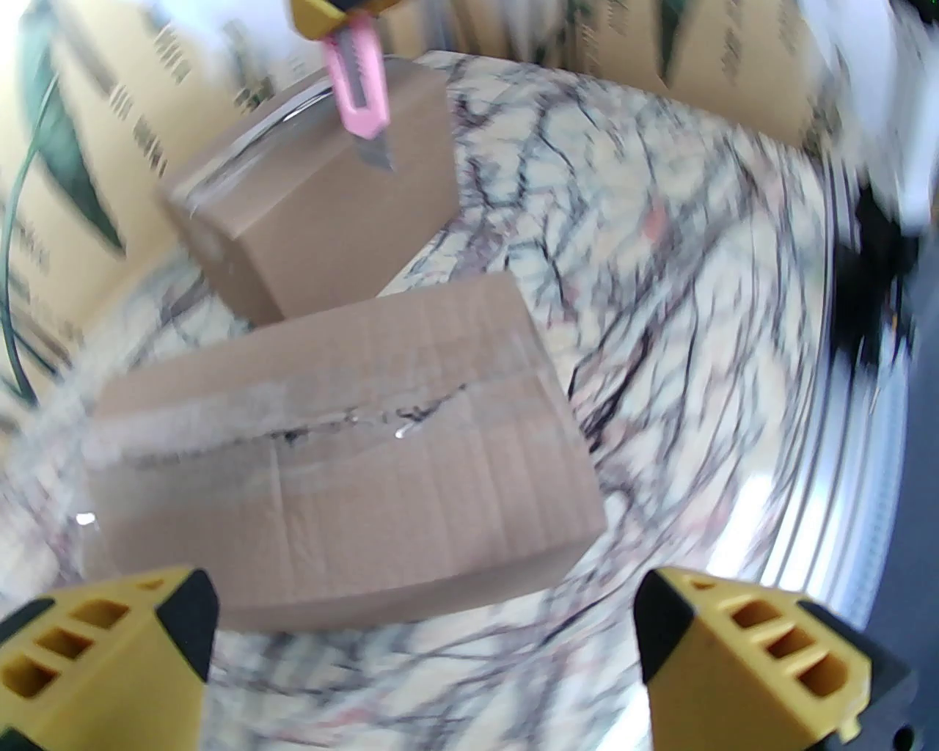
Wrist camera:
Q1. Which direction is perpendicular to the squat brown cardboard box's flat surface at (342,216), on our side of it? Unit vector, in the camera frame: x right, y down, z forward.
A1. x=0.83, y=0.46, z=-0.30

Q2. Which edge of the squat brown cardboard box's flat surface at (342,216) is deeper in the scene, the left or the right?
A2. The right edge.

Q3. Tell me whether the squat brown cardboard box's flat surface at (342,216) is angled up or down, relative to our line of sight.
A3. Down.

